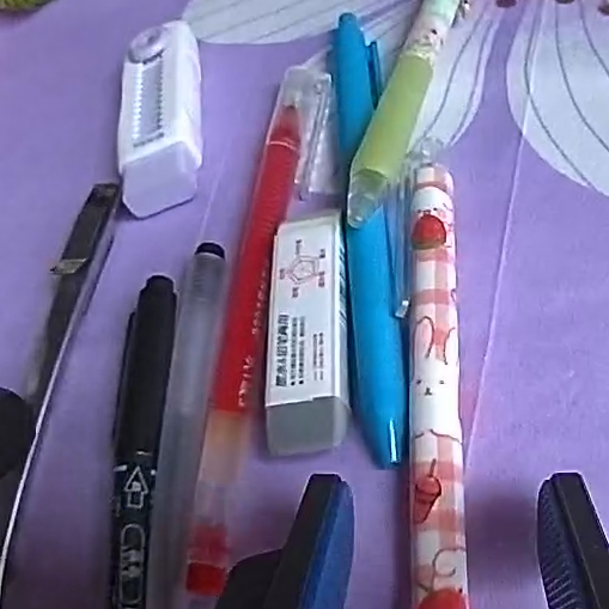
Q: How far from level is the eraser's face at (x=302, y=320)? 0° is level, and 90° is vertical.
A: 1°.
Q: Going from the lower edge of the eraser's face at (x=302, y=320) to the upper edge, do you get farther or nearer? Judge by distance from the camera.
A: Farther.
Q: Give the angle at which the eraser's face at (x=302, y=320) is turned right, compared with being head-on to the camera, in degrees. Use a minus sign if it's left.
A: -22
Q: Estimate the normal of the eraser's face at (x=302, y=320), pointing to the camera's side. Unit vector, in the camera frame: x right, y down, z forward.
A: [-0.33, -0.51, -0.80]
